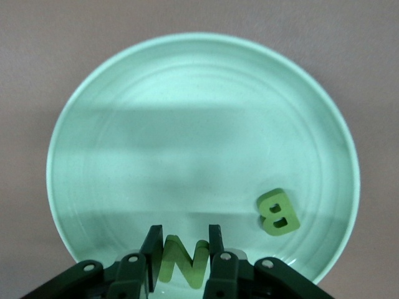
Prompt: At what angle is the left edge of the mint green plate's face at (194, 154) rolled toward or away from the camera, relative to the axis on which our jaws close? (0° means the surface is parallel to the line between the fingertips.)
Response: away from the camera by 5 degrees

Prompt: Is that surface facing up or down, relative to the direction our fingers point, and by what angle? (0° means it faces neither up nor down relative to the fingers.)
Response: down by 7 degrees

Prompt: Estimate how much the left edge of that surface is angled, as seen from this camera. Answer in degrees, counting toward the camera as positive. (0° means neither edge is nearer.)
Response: -7

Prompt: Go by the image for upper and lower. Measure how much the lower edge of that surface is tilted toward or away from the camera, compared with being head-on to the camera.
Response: away from the camera by 15 degrees

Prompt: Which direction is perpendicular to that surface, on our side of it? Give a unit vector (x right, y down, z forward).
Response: x=-0.09, y=0.23, z=-0.97

